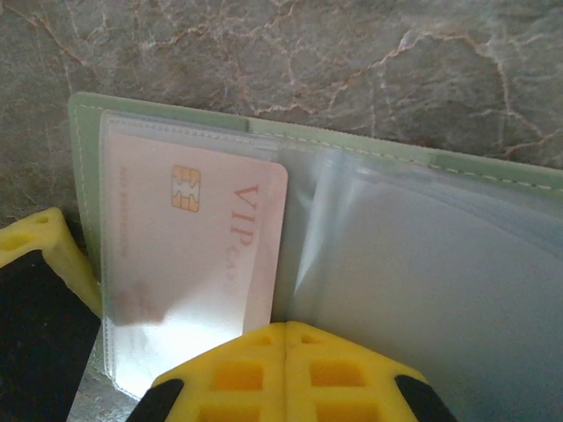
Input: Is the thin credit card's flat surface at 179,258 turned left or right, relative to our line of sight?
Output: Left.
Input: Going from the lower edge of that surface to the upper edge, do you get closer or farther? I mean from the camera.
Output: Closer.
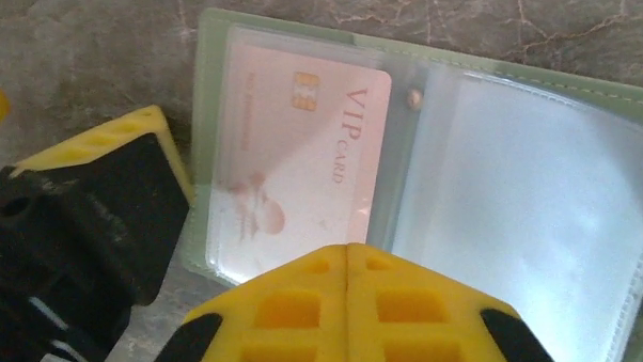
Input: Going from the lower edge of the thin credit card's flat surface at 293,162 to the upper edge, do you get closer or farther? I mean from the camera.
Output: Closer.
